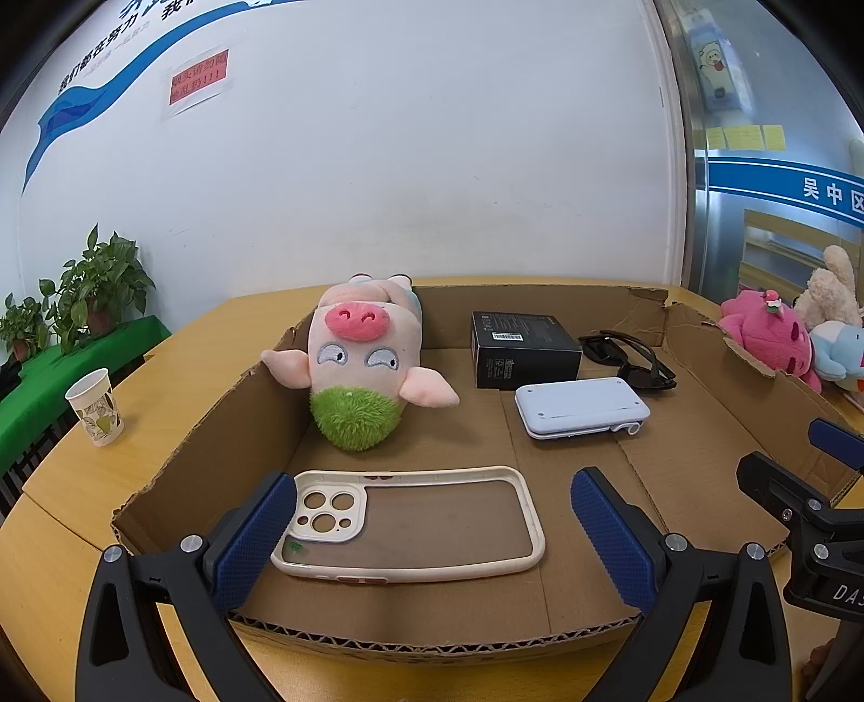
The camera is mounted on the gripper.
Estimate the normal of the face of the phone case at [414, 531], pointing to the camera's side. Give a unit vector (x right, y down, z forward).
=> (-0.03, -0.91, -0.42)
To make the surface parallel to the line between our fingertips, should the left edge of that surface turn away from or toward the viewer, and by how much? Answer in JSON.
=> {"turn": "toward", "degrees": 3}
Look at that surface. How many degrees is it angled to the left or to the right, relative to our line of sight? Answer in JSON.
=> {"direction": "left", "degrees": 5}
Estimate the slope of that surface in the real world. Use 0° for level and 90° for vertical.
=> 1 degree
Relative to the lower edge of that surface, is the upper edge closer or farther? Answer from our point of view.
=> farther
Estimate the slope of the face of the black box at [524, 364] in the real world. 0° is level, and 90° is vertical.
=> 90 degrees
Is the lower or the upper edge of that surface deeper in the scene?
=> the lower edge
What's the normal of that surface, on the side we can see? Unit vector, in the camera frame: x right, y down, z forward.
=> (-0.05, 0.40, -0.92)
